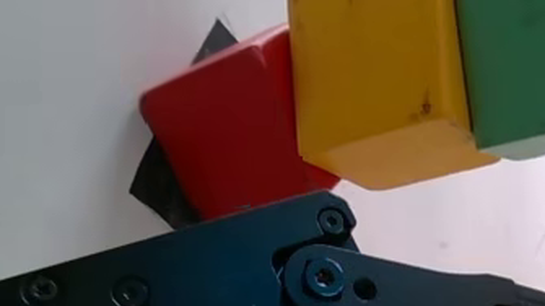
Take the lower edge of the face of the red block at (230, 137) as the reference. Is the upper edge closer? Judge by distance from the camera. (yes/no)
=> yes
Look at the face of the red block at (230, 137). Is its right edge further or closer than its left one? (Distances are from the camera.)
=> closer
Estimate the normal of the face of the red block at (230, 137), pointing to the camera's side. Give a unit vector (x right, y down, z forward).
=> (-0.48, 0.35, -0.81)
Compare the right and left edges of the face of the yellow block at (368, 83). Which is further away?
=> left
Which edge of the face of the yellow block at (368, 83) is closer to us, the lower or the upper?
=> lower
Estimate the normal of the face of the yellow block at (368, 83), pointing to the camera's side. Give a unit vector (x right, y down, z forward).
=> (-0.56, -0.26, -0.79)
